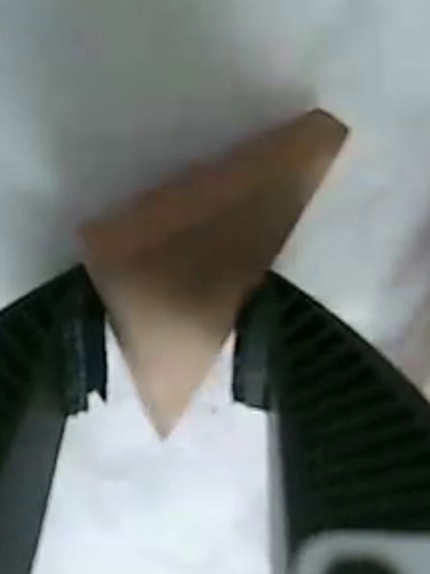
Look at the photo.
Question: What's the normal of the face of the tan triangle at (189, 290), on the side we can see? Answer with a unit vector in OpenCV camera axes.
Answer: (0.22, 0.39, -0.89)

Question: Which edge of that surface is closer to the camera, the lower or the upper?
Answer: The upper edge

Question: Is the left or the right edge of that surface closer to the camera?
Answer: The left edge

